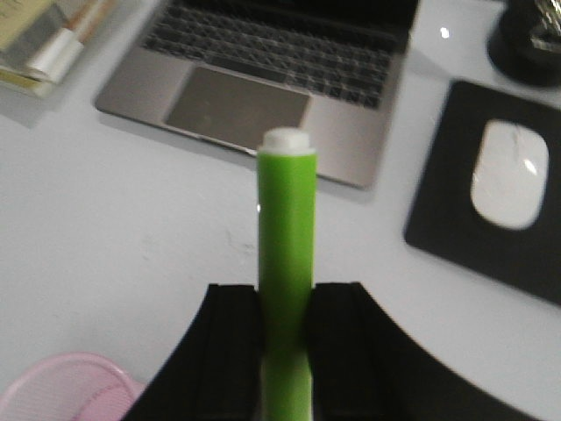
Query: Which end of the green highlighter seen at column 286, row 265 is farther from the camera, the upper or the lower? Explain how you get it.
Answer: Ends: lower column 285, row 420; upper column 286, row 127
Axis, upper to lower (right, down, forward): (0.00, 0.96, 0.29)
Result: the lower end
